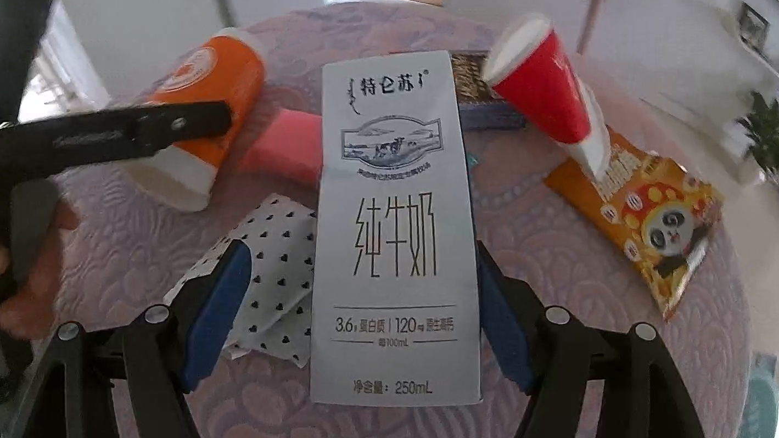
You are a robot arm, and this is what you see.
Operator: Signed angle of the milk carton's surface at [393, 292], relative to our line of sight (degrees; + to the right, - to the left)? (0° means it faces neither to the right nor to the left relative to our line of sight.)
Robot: -6
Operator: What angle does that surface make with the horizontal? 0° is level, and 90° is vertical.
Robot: 14 degrees
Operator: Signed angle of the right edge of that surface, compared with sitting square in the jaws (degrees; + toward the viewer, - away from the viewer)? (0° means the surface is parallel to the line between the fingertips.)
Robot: 12
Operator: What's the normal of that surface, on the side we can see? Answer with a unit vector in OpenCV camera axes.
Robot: (-0.13, -0.26, -0.96)
